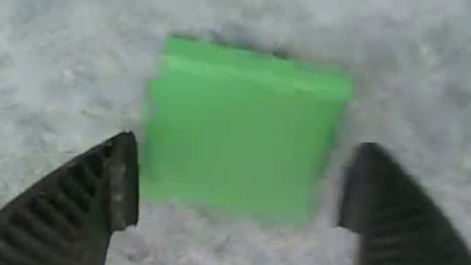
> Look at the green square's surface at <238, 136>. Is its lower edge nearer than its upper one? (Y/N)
N
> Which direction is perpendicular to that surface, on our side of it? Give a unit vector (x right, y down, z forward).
(-0.05, 0.62, -0.79)
